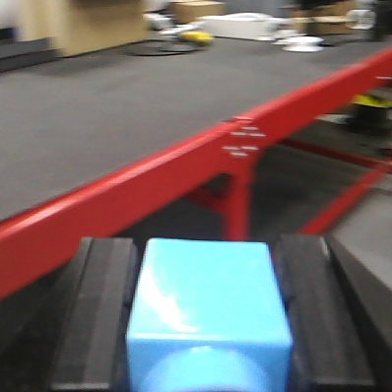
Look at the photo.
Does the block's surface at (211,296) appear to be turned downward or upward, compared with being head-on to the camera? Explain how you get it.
Normal (right, down, forward): (0.08, -0.87, -0.49)
Result: Upward.
